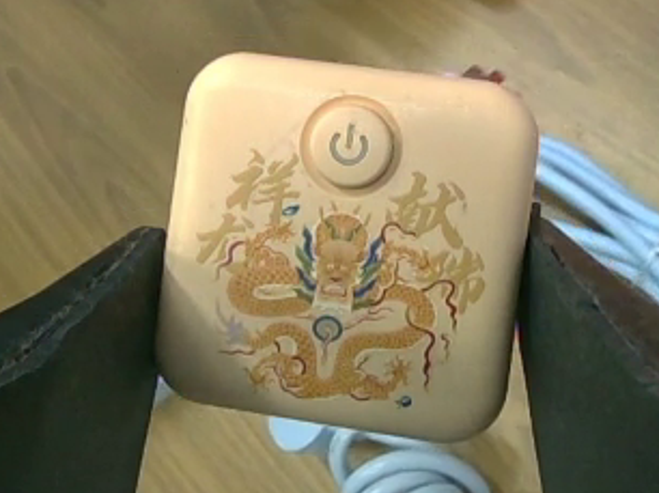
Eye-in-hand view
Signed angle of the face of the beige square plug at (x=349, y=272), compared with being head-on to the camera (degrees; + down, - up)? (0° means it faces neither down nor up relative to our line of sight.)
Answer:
8
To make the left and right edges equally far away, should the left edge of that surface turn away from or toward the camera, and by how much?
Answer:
turn it toward the camera by 5 degrees
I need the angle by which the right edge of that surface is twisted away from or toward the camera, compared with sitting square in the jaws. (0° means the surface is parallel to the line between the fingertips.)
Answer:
toward by 3 degrees
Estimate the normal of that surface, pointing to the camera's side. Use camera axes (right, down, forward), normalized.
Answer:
x=-0.11, y=0.11, z=-0.99
